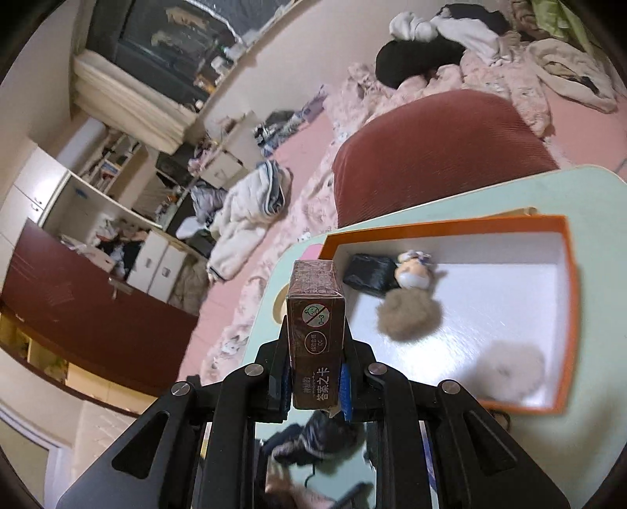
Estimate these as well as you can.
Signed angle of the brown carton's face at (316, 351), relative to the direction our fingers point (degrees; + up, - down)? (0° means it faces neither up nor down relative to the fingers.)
0
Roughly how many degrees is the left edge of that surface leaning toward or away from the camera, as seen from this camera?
toward by 3 degrees
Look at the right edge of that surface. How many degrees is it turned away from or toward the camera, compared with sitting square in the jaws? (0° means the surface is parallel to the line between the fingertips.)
away by 2 degrees
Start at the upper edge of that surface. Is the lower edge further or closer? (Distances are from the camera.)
further
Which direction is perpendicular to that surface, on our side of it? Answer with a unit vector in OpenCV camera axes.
[0.04, 0.22, -0.97]
